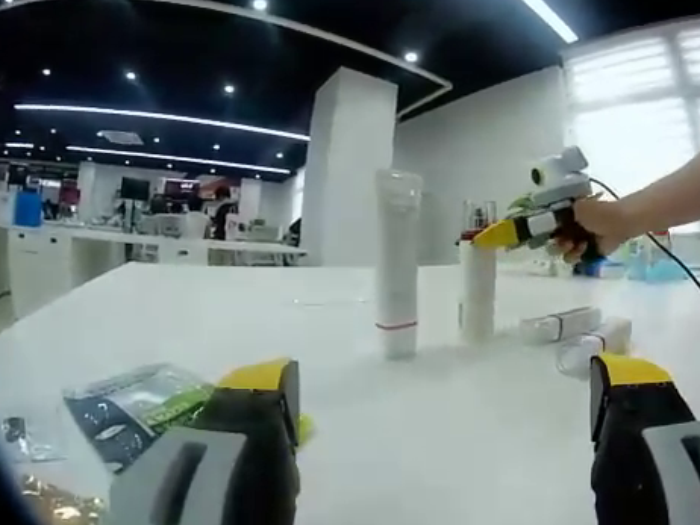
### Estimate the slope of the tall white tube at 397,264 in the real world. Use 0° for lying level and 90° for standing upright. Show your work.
Ends: upper 399,170; lower 397,357
Axis, lower to upper (right, down, forward): [0.02, -1.00, -0.09]
Up: [0.03, -1.00, -0.08]
Result: 89°

